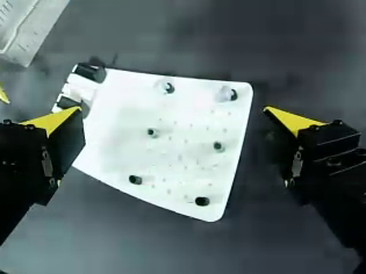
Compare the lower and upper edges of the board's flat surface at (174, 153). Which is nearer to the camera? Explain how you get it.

Normal (right, down, forward): (-0.36, -0.27, -0.89)
Result: The lower edge.

